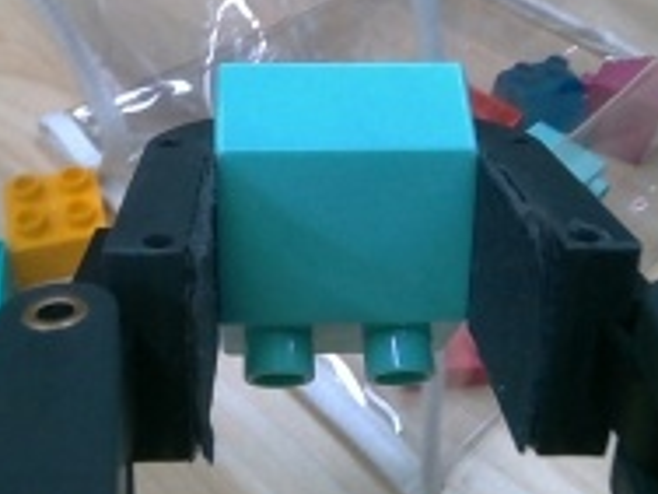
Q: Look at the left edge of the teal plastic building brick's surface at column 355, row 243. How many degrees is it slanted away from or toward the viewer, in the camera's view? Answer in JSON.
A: {"direction": "toward", "degrees": 7}
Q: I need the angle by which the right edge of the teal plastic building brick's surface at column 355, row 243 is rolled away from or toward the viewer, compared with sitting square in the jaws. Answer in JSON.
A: {"direction": "none", "degrees": 0}
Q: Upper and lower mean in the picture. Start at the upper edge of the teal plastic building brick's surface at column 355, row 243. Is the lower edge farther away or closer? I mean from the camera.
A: Farther away.
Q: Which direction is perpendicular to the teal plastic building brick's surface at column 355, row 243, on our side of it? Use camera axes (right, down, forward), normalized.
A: (0.08, 0.33, -0.94)
